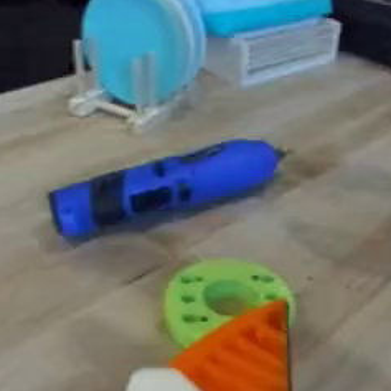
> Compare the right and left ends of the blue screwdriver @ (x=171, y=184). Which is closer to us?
Left.
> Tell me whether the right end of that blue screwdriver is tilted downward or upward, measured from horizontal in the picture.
Up.
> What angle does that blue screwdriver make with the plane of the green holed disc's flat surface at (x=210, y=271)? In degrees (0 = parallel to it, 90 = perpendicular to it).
2°.
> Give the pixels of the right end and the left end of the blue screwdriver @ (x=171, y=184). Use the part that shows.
(x=284, y=154) and (x=52, y=216)
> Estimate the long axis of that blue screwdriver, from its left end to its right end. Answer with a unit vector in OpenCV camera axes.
x=0.88, y=-0.26, z=0.40
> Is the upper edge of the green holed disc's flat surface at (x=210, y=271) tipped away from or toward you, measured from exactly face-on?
Away.
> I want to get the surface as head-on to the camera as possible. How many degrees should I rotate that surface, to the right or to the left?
Turn it left by 4°.
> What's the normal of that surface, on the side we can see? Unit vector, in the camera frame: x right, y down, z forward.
x=0.04, y=-0.83, z=-0.56
